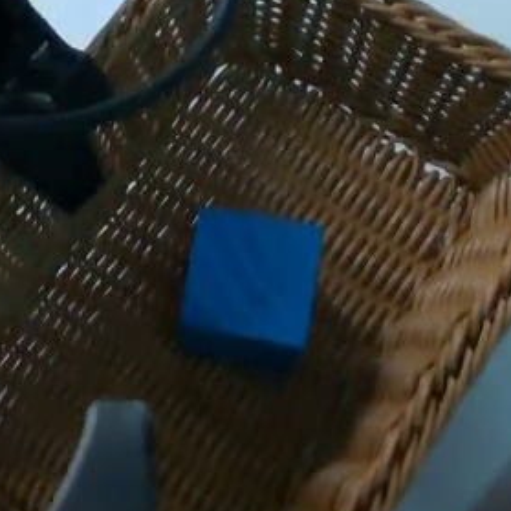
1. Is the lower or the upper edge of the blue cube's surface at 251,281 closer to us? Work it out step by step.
Normal (right, down, forward): [0.06, -0.44, -0.89]
Result: Lower
